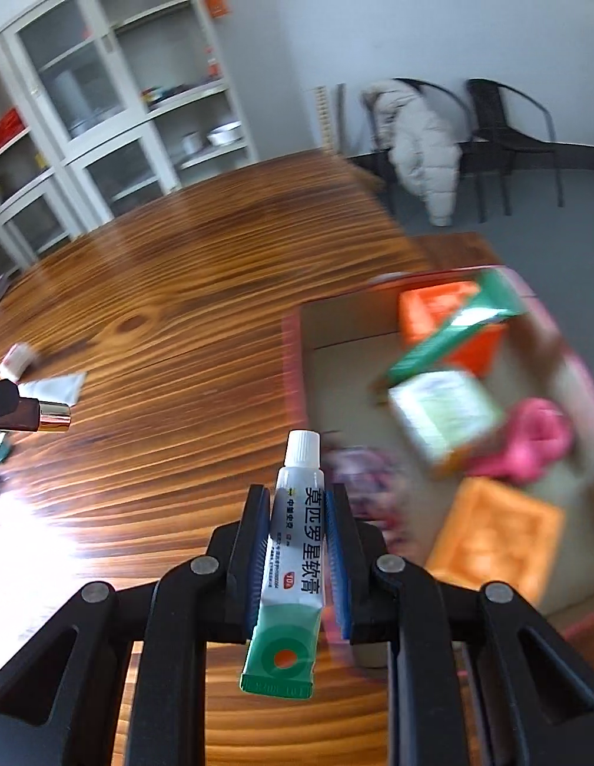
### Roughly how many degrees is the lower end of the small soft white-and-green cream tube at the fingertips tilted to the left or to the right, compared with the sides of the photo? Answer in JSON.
{"direction": "left", "degrees": 4}

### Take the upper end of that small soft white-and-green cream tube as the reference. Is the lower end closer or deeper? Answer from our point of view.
closer

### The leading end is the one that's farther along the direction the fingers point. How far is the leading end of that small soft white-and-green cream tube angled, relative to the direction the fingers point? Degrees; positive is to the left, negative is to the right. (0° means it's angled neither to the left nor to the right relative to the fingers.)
-4

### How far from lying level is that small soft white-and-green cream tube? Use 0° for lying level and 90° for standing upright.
12 degrees

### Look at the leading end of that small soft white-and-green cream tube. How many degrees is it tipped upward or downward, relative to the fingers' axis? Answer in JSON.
{"direction": "up", "degrees": 30}

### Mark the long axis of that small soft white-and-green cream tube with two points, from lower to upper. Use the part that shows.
285,698 and 303,430

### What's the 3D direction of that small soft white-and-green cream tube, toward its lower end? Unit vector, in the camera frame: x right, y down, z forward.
(-0.05, 0.66, -0.75)

